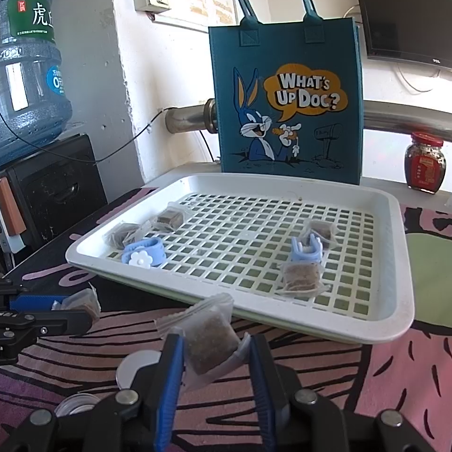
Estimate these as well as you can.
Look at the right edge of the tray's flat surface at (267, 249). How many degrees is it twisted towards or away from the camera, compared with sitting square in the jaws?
Towards the camera by 7°

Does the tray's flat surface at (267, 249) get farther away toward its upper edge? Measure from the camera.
Yes

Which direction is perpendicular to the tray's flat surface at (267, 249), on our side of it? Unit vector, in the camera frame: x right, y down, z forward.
x=-0.10, y=-0.89, z=-0.45

